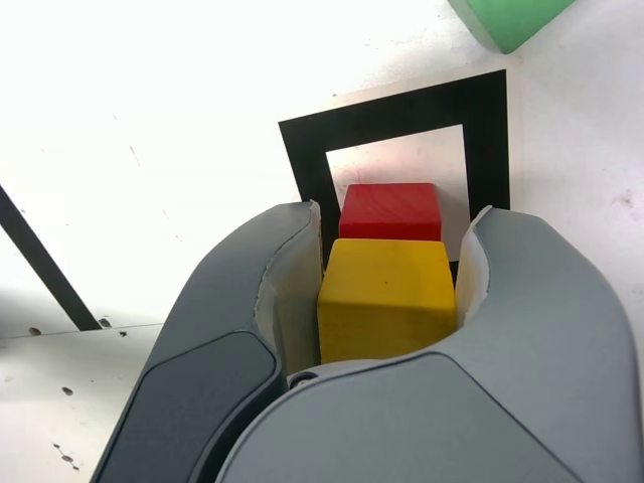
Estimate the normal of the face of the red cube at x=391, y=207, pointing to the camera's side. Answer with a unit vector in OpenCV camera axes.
x=-0.11, y=-0.85, z=-0.51
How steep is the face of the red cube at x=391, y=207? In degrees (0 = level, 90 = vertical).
89°
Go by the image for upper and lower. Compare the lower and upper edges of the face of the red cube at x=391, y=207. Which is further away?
the upper edge
